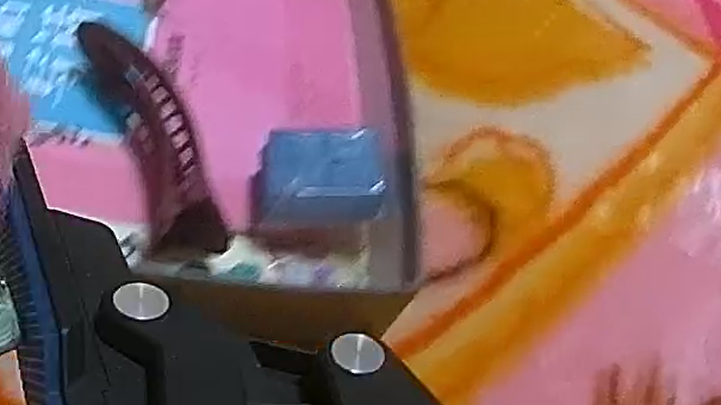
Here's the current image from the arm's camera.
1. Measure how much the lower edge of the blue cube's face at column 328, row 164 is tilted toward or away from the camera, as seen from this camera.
36° toward
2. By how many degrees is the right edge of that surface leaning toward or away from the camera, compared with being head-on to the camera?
12° away
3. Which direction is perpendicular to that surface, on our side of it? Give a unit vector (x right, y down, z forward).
(0.21, -0.53, -0.82)
